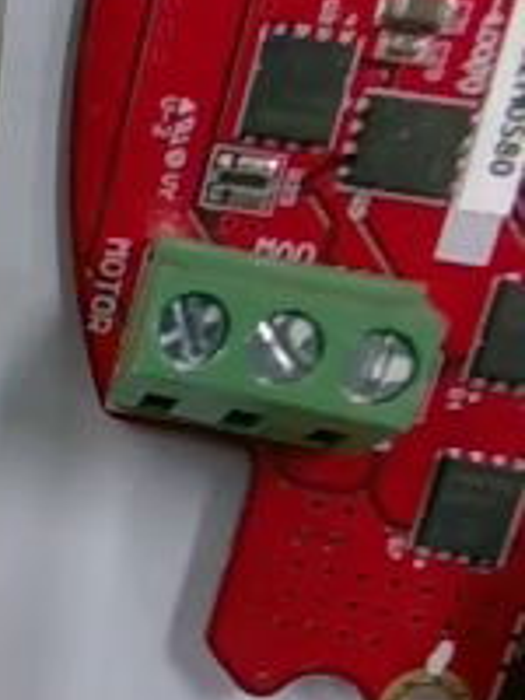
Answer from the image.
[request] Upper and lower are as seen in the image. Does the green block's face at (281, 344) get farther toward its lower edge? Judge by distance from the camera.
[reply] No
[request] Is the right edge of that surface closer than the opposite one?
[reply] No
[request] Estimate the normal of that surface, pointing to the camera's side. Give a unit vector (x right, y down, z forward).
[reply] [0.36, -0.20, -0.91]
